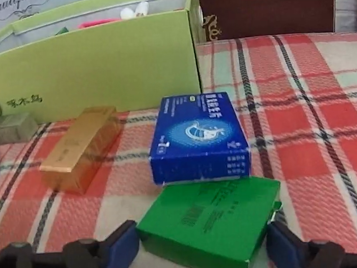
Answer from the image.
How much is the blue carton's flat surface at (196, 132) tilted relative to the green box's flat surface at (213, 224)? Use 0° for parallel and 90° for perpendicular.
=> 2°
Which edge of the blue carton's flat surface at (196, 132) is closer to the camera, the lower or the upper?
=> lower
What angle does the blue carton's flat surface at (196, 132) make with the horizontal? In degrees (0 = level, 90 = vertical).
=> 8°
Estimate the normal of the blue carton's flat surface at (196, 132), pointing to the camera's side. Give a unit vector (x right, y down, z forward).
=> (-0.14, -0.87, -0.47)
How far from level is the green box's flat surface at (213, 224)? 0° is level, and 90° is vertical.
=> 6°
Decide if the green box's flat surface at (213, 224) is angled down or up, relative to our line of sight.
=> up
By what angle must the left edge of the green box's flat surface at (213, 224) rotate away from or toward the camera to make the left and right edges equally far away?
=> turn it 6° toward the camera
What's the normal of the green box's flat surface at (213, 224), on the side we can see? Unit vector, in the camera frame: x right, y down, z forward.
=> (-0.14, -0.86, -0.50)
